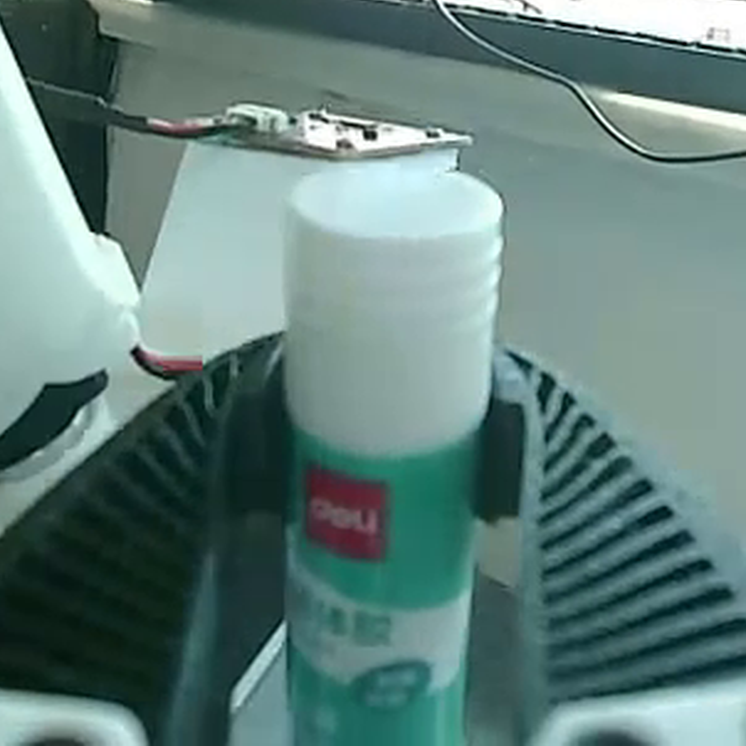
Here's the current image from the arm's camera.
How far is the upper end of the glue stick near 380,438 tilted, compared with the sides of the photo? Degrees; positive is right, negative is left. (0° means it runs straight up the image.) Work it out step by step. Ends: upper 382,168; lower 378,745
Result: 0
